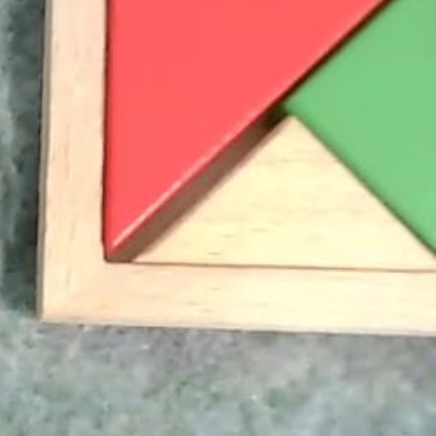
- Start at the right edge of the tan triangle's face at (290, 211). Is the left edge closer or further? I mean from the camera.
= closer
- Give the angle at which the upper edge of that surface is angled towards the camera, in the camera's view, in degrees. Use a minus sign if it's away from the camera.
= -17
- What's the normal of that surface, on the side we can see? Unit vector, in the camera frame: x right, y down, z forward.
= [0.30, -0.27, -0.91]
